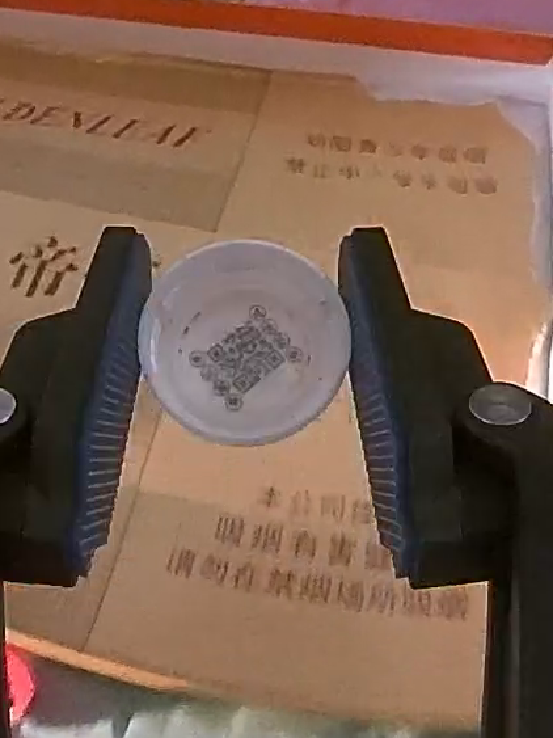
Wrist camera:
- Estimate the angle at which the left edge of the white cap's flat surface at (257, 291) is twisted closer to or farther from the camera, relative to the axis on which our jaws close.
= farther by 8 deg
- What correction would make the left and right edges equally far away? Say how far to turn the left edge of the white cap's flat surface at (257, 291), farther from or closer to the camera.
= turn it closer to the camera by 7 deg
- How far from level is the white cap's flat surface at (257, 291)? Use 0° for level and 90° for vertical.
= 32 deg
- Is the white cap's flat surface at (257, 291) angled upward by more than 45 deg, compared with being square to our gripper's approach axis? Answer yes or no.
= no
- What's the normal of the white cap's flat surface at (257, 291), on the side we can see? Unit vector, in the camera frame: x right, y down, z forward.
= [-0.10, 0.08, -0.99]
